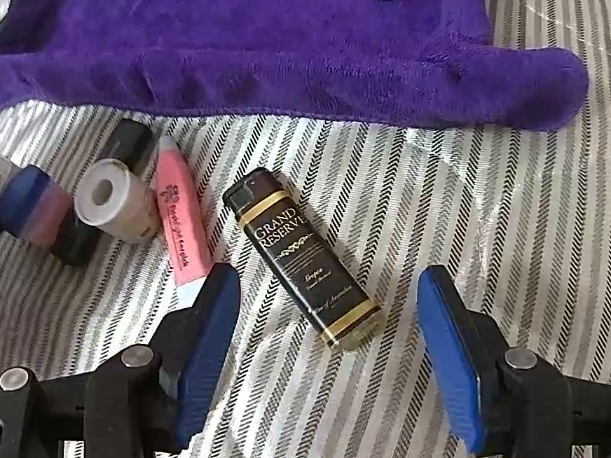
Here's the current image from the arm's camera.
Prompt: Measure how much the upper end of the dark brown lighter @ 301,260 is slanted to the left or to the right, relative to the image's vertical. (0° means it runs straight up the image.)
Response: 36° to the left

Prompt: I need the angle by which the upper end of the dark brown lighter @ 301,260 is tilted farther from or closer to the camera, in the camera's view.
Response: 22° farther from the camera

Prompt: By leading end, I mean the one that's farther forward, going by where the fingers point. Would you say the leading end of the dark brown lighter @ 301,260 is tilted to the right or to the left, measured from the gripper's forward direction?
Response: to the left

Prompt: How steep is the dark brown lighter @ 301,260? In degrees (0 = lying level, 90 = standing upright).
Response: 0°

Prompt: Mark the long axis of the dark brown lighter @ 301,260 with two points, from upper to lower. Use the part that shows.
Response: 242,177 and 362,342

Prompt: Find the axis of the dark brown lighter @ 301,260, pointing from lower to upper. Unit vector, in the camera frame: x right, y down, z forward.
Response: [-0.55, -0.73, 0.40]

